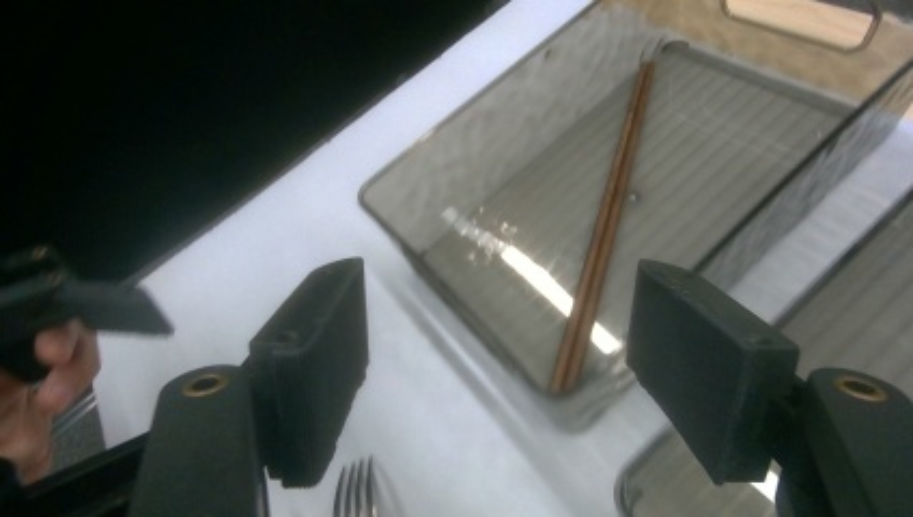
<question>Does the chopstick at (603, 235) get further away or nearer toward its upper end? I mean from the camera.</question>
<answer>Further away</answer>
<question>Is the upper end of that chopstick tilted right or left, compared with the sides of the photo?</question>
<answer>Right</answer>
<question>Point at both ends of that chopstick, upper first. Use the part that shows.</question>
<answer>(650, 61) and (560, 395)</answer>
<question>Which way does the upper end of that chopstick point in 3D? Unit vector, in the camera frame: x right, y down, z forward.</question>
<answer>x=0.35, y=-0.85, z=0.39</answer>
